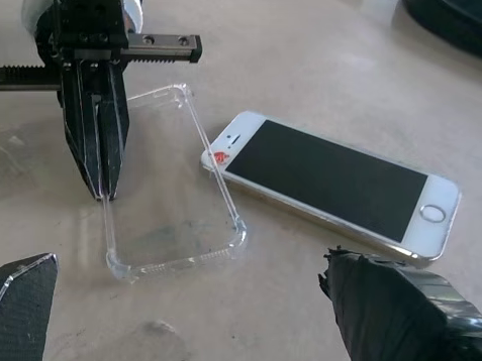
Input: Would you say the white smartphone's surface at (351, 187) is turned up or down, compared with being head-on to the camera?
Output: up
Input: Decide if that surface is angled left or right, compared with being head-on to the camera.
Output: right
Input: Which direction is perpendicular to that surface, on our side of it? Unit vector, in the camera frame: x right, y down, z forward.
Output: [0.14, -0.68, -0.72]
